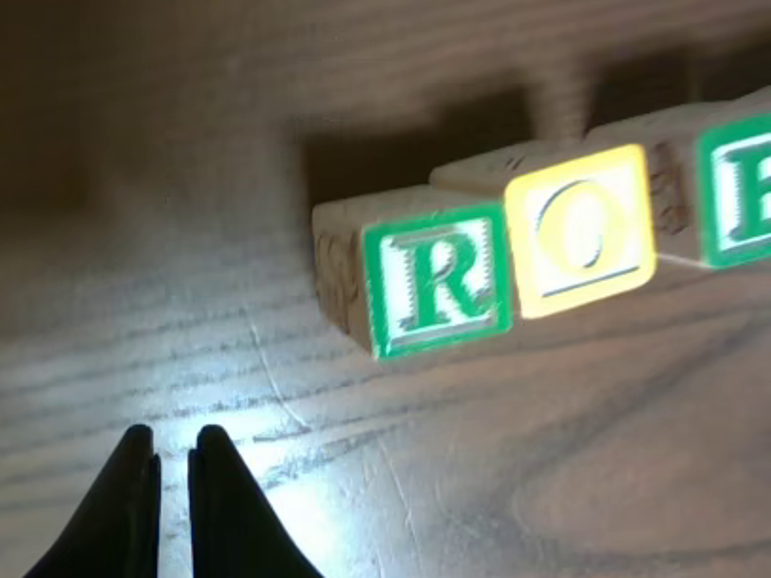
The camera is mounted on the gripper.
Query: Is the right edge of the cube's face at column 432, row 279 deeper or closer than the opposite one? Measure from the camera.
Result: deeper
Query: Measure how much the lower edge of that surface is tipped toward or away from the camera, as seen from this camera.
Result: away by 15°
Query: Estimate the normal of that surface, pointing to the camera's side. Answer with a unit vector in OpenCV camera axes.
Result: [0.41, 0.25, -0.88]
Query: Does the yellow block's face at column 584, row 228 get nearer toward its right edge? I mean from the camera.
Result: no
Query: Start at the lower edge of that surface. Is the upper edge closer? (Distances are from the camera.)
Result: yes
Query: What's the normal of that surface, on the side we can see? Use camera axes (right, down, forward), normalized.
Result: [0.41, 0.25, -0.88]
